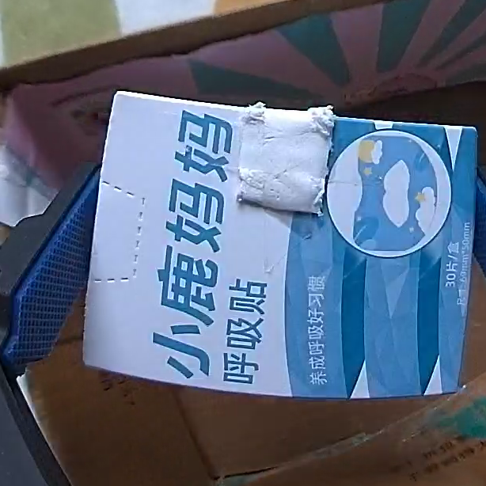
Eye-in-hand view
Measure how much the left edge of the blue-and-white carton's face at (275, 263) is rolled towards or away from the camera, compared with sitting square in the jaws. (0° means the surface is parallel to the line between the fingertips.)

3° towards.

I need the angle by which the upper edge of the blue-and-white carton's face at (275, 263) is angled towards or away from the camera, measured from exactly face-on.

5° towards.

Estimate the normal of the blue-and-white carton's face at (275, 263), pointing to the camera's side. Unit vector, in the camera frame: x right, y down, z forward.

x=-0.02, y=0.05, z=-1.00

